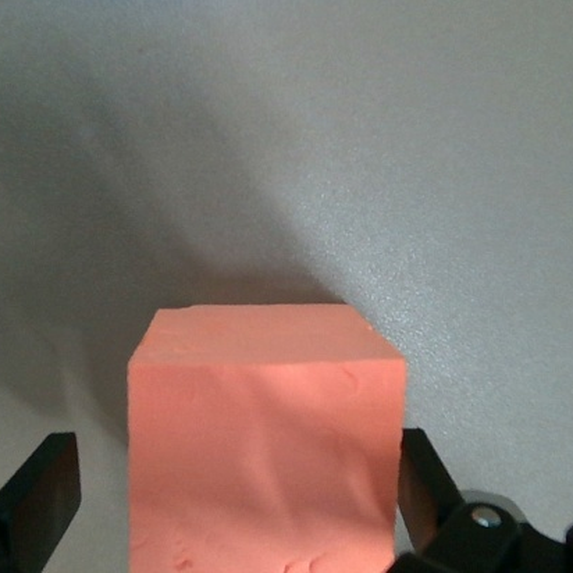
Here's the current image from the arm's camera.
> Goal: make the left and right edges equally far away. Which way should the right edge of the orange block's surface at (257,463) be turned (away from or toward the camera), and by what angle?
turn it toward the camera by 3°
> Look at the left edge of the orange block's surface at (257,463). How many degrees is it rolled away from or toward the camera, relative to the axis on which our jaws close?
toward by 4°
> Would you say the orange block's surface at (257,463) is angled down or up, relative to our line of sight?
down
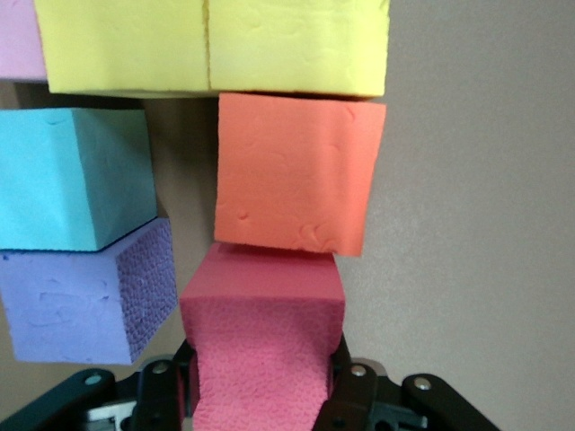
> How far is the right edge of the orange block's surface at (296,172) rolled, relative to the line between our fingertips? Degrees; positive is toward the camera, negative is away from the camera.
7
